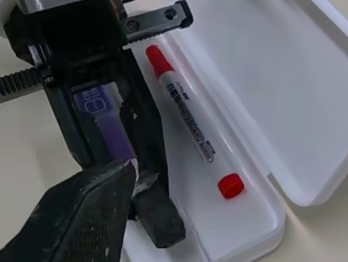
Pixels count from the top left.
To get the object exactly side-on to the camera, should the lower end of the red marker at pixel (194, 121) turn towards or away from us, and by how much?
turn it away from us by 31°
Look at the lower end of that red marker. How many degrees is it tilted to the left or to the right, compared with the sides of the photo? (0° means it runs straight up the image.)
right by 29°
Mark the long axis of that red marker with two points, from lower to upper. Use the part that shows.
(235, 196) and (151, 45)
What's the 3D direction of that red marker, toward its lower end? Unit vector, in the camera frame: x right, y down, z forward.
(0.40, 0.77, -0.50)
